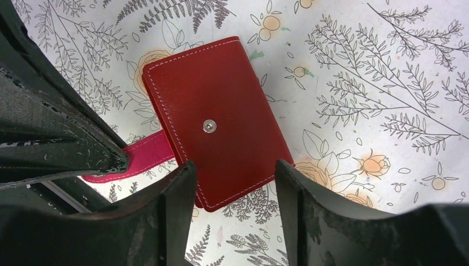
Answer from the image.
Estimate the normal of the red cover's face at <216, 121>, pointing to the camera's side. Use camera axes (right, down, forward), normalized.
(0.22, -0.10, -0.97)
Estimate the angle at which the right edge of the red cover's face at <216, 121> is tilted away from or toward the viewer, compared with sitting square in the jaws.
14° away
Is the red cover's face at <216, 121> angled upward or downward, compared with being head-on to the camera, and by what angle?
8° up
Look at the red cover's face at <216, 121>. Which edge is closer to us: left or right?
left
